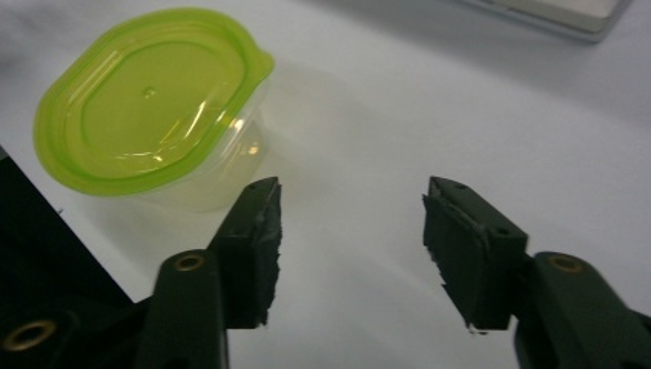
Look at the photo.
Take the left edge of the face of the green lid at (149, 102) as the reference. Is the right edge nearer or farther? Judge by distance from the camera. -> Nearer
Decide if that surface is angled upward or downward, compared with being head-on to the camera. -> Up
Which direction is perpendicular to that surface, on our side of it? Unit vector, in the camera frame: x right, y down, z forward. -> x=-0.16, y=-0.41, z=-0.90
